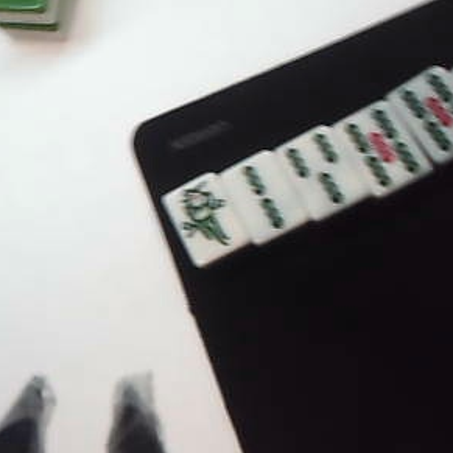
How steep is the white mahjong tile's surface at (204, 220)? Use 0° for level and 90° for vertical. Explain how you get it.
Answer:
Normal (right, down, forward): [-0.14, -0.14, -0.98]
Up: [-0.15, -0.14, -0.98]
Result: 0°
